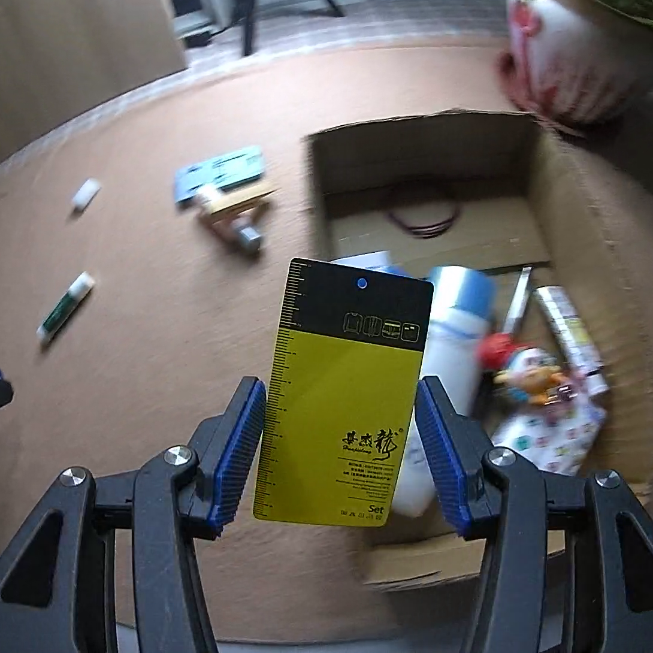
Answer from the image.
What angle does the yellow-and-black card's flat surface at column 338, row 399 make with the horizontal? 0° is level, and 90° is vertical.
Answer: 20 deg
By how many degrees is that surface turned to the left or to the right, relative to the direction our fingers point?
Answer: 1 deg right
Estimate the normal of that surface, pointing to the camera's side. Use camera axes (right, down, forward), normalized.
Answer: [-0.02, 0.05, -1.00]
